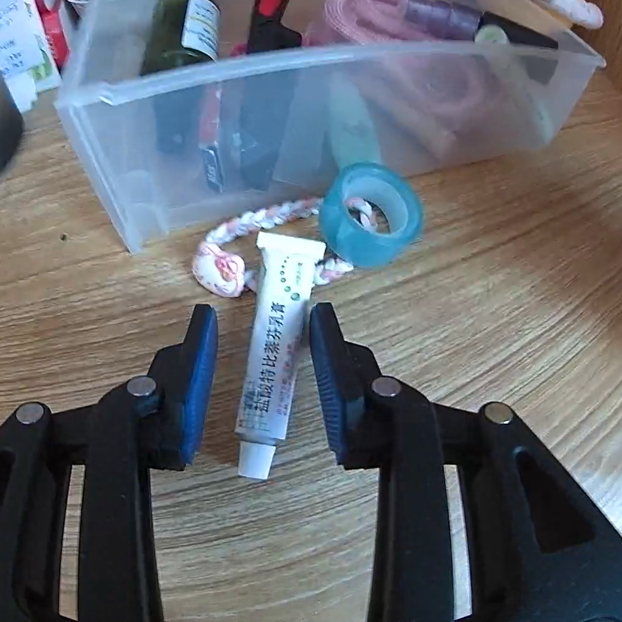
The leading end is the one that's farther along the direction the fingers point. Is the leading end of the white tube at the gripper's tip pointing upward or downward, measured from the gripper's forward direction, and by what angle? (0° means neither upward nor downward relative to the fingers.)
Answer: up by 54 degrees
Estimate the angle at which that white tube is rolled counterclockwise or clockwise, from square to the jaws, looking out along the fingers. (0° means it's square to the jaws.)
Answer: CW by 11 degrees
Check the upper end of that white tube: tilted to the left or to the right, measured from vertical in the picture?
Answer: right
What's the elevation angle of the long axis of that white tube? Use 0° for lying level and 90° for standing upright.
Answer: 14 degrees
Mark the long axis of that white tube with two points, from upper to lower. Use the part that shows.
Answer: (x=291, y=235) and (x=254, y=478)
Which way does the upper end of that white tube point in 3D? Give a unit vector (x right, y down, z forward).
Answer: (0.12, -0.98, 0.15)
